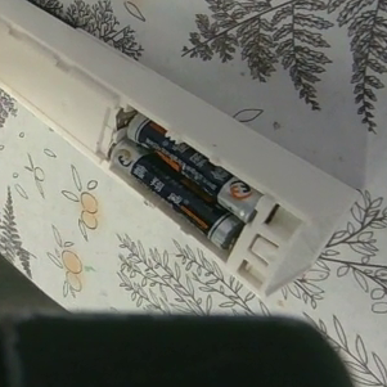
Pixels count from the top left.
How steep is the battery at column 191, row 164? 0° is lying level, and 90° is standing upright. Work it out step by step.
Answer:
Ends: left column 130, row 121; right column 258, row 211
Axis, right to left (right, down, forward): (-0.70, -0.56, 0.44)
Up: (-0.62, 0.33, -0.72)
Result: 4 degrees
